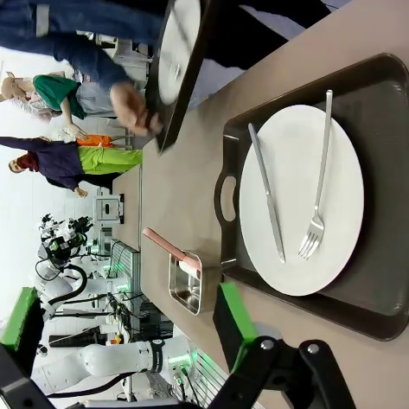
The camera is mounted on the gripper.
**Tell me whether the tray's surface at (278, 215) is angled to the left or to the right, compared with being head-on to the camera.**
Left

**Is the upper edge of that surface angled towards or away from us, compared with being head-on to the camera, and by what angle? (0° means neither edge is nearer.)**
Away by 1 deg

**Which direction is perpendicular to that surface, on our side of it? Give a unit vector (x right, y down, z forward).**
x=-0.85, y=-0.03, z=-0.53

